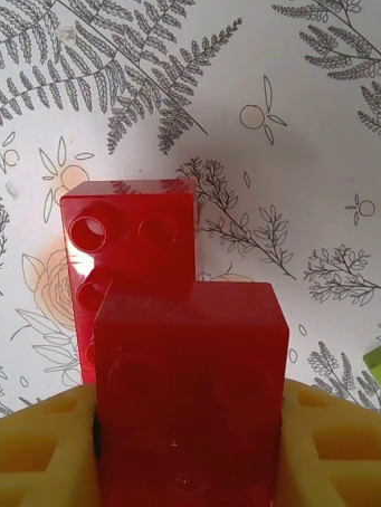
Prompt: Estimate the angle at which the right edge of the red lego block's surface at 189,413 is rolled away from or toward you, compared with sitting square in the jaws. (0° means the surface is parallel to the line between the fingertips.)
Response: 2° toward

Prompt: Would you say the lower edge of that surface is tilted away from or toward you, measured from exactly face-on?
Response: Away

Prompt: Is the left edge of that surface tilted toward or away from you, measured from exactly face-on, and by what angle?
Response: 1° away

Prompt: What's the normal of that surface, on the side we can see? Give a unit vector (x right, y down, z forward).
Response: (-0.01, 0.23, -0.97)

